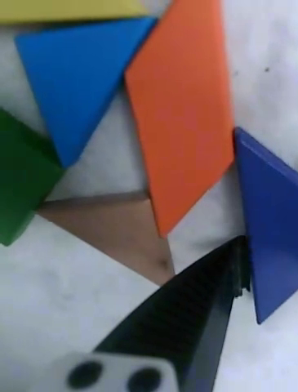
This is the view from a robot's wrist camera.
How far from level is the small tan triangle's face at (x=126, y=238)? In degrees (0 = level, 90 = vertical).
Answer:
4 degrees
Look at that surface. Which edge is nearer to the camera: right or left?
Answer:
the right edge
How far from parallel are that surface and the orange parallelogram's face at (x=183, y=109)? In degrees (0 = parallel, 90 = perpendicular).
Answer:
3 degrees
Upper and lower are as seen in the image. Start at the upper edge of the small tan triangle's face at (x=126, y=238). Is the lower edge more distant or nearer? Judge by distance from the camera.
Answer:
more distant
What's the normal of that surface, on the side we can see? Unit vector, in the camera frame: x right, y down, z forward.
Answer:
[-0.26, 0.45, -0.85]
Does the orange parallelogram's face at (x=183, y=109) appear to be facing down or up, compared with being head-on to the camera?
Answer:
down
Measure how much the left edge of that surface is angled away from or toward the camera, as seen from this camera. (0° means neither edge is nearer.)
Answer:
away from the camera by 14 degrees
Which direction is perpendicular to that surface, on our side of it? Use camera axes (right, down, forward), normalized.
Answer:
[-0.30, 0.45, -0.84]
